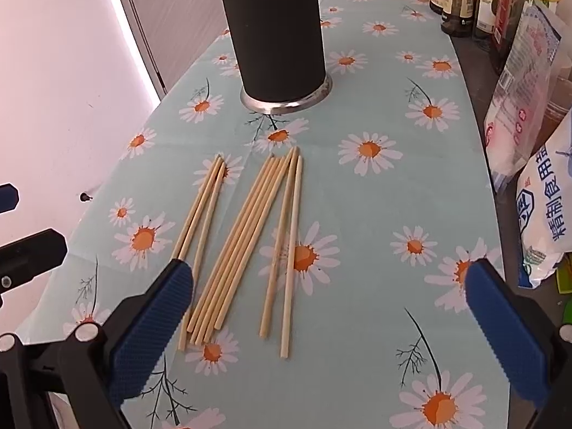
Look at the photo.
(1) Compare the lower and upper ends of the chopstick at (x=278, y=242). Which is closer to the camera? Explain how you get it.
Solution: Ends: lower (x=263, y=338); upper (x=296, y=147)
Axis, upper to lower (right, down, forward): (-0.15, 0.82, -0.55)
Result: the lower end
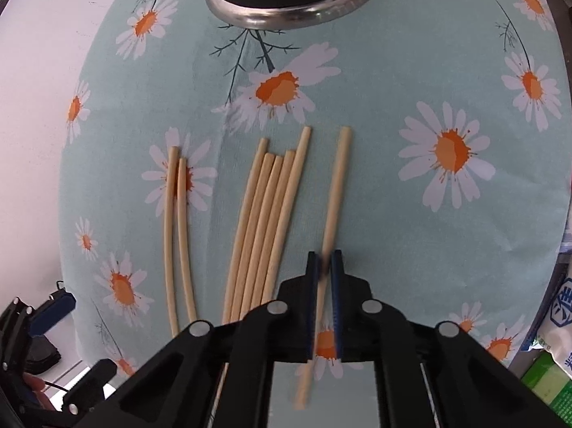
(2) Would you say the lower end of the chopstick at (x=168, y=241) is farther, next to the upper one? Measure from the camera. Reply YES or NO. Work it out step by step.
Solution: Ends: lower (x=176, y=337); upper (x=175, y=146)
Axis, upper to lower (right, down, forward): (-0.12, 0.98, 0.15)
Result: YES
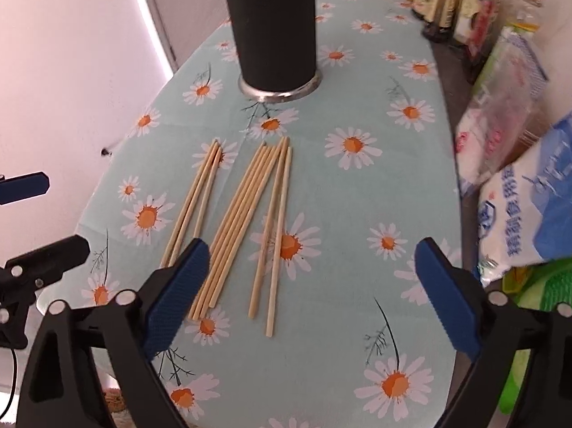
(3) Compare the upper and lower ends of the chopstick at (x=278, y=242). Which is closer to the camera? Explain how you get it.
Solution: Ends: lower (x=269, y=337); upper (x=290, y=146)
Axis, upper to lower (right, down, forward): (-0.10, 0.91, -0.41)
Result: the lower end
